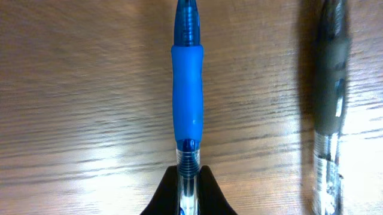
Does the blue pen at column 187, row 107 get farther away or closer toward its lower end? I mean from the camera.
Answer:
Farther away
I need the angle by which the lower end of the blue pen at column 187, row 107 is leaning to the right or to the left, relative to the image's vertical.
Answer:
0°
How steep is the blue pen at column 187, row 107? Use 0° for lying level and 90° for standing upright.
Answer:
10°
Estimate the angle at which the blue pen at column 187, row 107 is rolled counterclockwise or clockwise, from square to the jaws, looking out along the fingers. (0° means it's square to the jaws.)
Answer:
CCW by 1°
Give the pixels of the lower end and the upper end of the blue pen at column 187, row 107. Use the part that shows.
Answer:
column 188, row 214 and column 187, row 0
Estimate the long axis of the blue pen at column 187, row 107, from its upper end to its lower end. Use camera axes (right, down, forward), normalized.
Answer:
(0.00, 0.97, 0.24)
